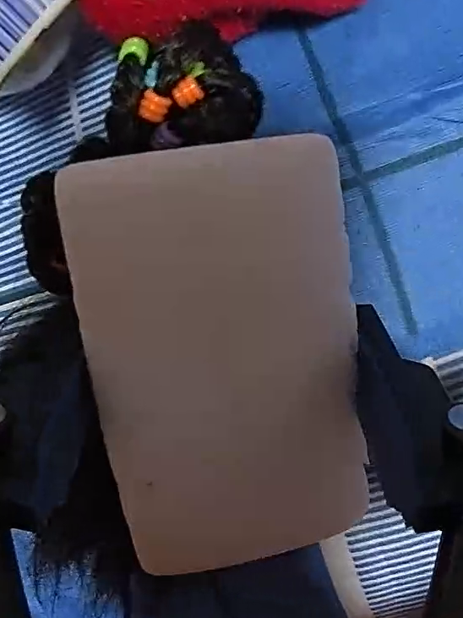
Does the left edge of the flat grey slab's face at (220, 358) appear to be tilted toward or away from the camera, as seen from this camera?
toward
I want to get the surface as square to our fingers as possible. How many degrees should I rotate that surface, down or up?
turn it down by 17°
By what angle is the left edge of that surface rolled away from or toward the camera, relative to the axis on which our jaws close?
toward by 10°
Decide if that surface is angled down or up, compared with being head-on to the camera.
down
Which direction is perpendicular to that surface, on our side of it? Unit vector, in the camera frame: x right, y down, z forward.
[0.18, 0.21, -0.96]
